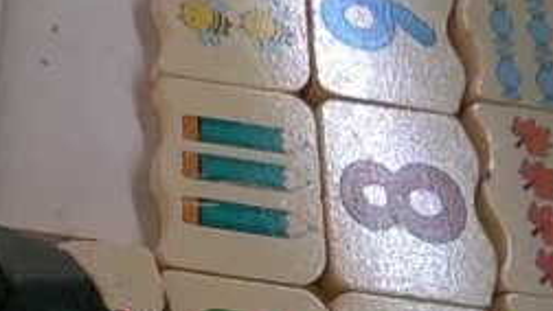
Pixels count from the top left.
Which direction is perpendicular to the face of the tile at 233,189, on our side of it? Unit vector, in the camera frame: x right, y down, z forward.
x=0.40, y=-0.44, z=-0.80
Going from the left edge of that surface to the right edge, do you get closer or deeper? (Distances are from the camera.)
deeper
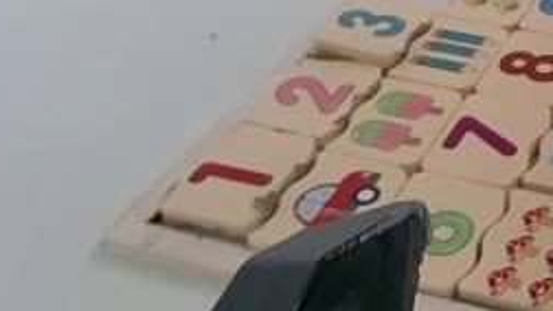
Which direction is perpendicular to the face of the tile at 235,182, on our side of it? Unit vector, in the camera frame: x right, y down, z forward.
x=-0.23, y=-0.75, z=-0.62
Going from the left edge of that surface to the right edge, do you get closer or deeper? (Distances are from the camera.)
closer
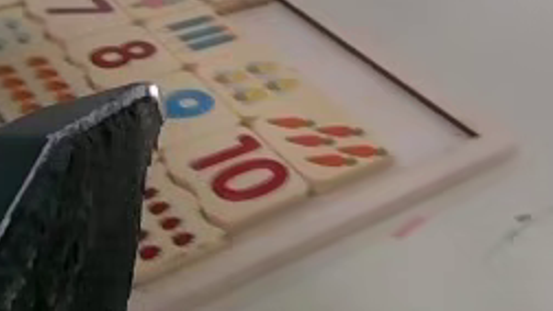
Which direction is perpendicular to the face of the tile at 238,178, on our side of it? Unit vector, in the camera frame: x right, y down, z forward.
x=0.00, y=-0.80, z=-0.60
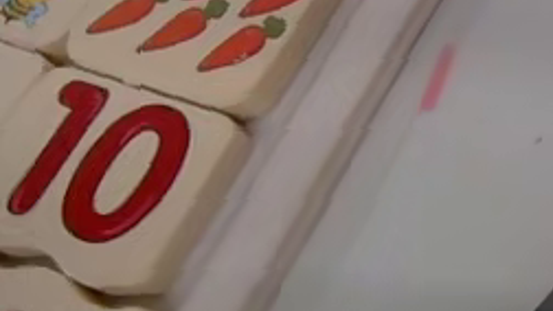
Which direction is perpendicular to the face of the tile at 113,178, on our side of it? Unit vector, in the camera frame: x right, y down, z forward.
x=-0.50, y=-0.44, z=-0.75
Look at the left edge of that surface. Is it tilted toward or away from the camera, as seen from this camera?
away
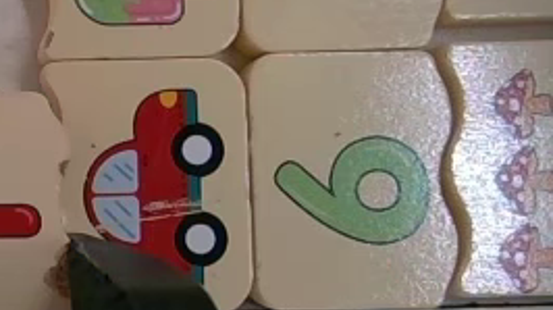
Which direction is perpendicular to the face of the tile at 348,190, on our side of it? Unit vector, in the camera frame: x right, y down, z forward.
x=0.42, y=-0.08, z=-0.90
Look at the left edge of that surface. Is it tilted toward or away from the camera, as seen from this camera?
toward
